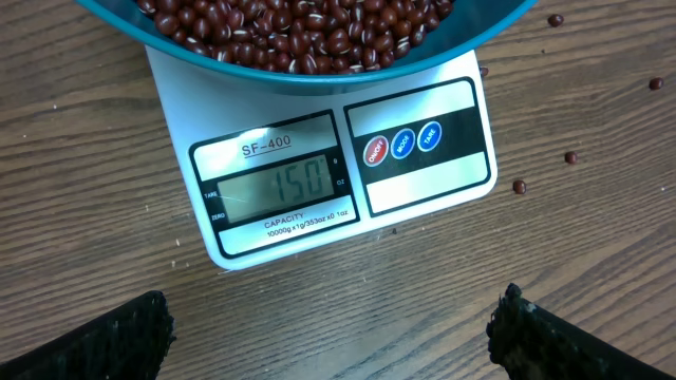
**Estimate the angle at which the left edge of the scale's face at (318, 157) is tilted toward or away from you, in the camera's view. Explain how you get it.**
Normal (right, down, forward): (0.15, 0.10, -0.98)
Result: Toward me by 6°.

